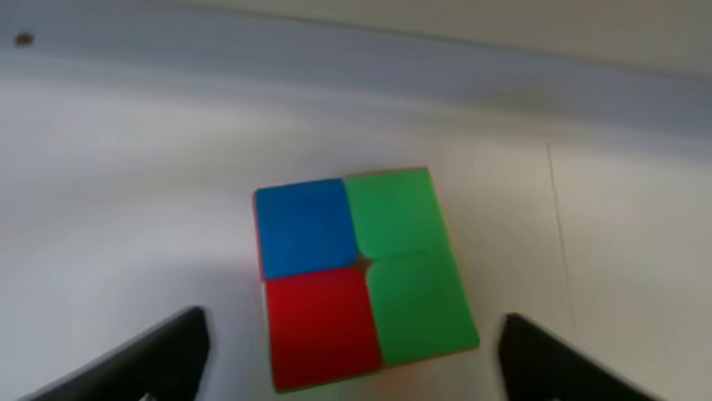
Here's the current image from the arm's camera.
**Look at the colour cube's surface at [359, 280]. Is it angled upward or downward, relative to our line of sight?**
upward

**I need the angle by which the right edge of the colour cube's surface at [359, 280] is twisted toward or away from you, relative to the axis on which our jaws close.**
6 degrees away from me

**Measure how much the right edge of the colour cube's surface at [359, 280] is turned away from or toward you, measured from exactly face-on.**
8 degrees away from me

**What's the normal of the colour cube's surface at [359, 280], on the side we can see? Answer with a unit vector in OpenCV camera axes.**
[0.12, -0.40, -0.91]

